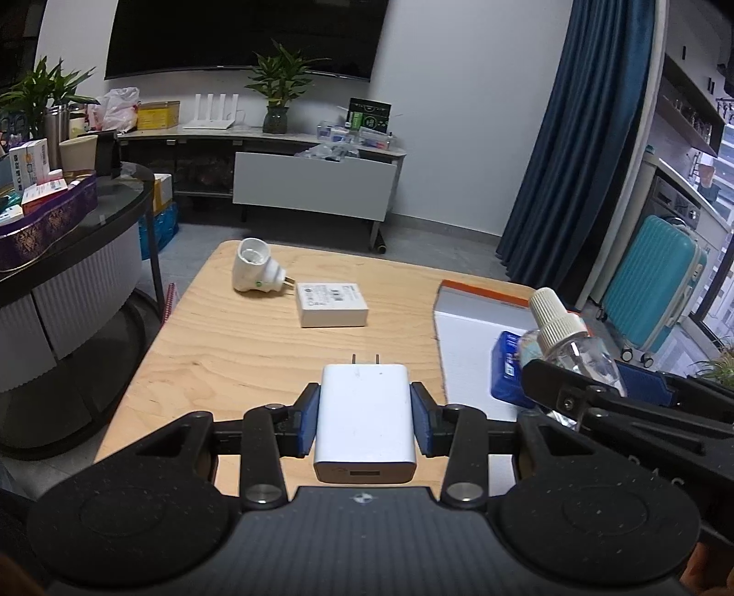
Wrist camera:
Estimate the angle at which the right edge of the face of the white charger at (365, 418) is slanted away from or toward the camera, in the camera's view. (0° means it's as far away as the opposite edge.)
2° toward.

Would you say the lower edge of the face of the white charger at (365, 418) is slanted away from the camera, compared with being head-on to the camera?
No.

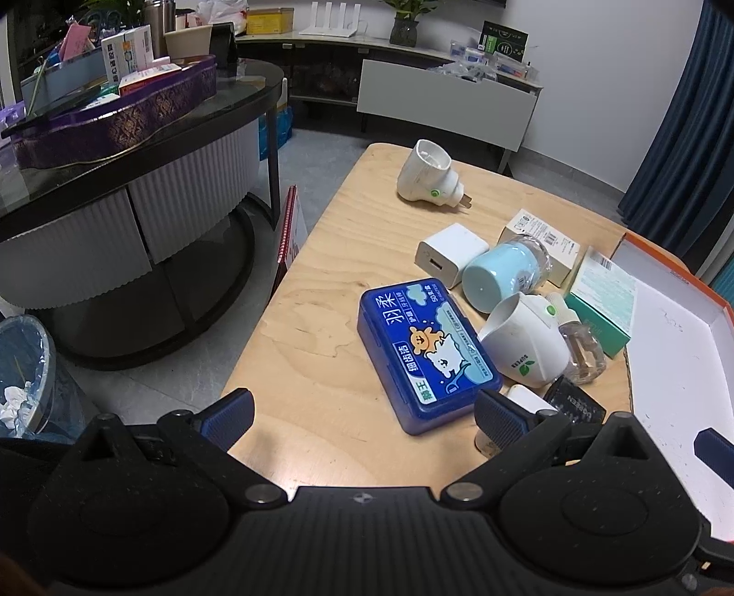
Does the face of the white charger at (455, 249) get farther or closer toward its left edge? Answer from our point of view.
Closer.

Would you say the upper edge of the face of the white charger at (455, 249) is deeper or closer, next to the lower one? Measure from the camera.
Deeper.

